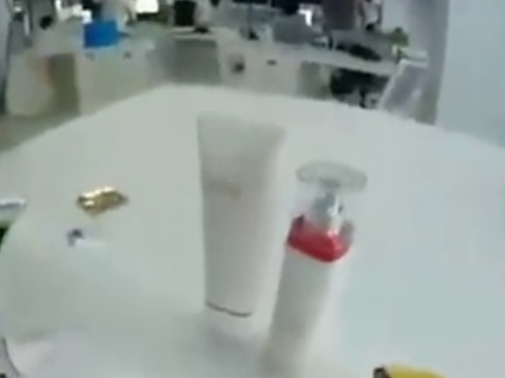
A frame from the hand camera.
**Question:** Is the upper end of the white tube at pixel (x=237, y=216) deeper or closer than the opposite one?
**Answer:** Closer

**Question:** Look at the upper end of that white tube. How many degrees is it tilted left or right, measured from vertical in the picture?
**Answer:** Right by 3 degrees

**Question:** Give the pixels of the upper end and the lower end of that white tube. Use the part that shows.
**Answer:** (x=242, y=116) and (x=230, y=315)

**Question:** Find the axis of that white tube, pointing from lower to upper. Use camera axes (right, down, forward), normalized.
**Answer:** x=0.06, y=-0.91, z=-0.41

